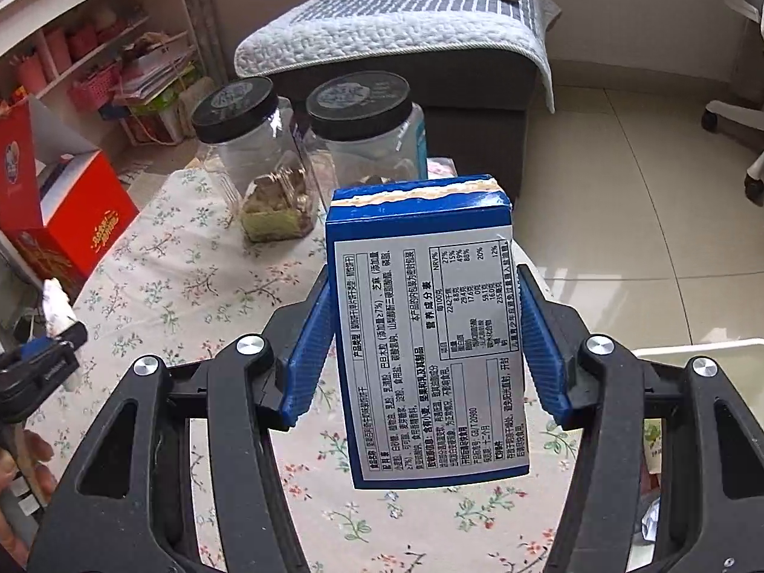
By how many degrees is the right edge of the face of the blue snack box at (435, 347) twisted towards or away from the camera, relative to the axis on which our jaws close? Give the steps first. Normal (right, down, forward): x=-0.09, y=0.01, z=-1.00
Line between the fingertips: x=0.99, y=0.02, z=-0.12
Result: Away by 1 degree.
